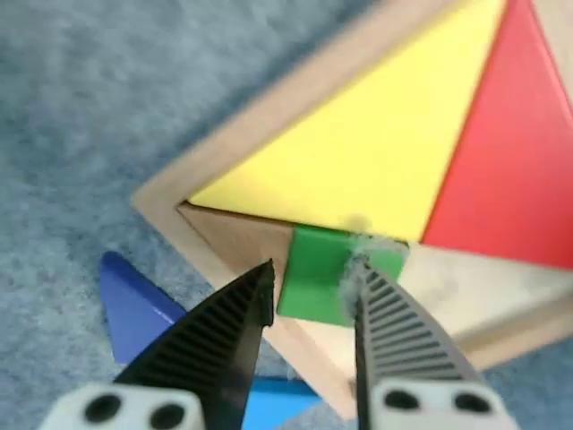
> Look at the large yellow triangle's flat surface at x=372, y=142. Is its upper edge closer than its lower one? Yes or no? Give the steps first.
Normal (right, down, forward): x=-0.05, y=0.48, z=-0.88
Result: Yes.
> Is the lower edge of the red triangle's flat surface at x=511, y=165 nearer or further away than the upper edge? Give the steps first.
Normal (right, down, forward): x=-0.05, y=0.48, z=-0.88
Result: Further away.
